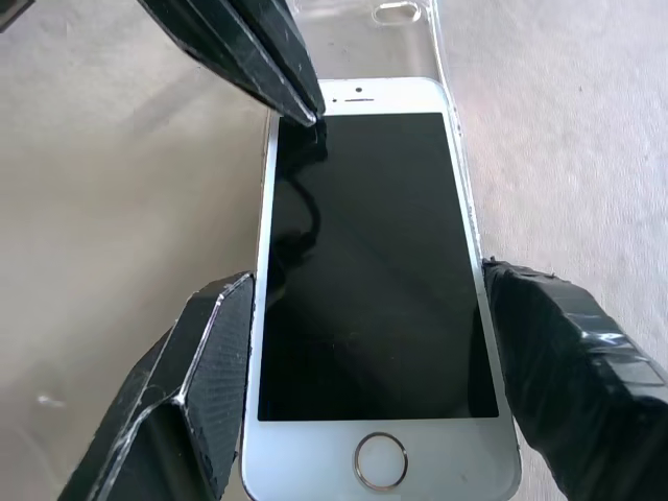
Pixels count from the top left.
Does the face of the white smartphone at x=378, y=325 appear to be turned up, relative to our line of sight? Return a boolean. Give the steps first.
Normal (right, down, forward): x=-0.05, y=-0.48, z=-0.87
Result: true
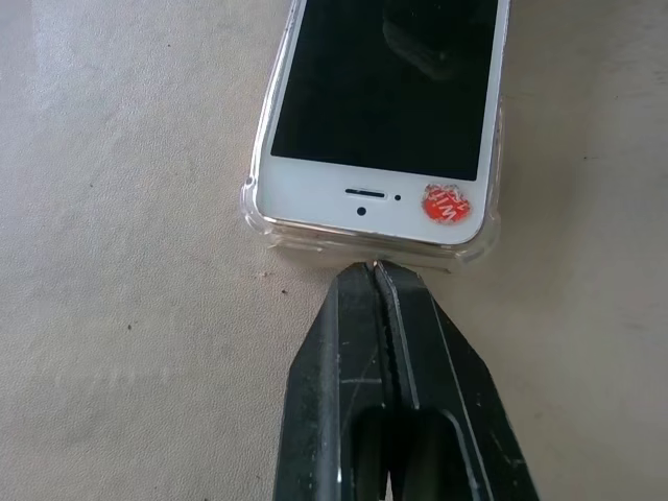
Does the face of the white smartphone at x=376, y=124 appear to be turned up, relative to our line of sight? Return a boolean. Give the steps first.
Normal (right, down, forward): x=-0.08, y=-0.24, z=-0.97
Result: true
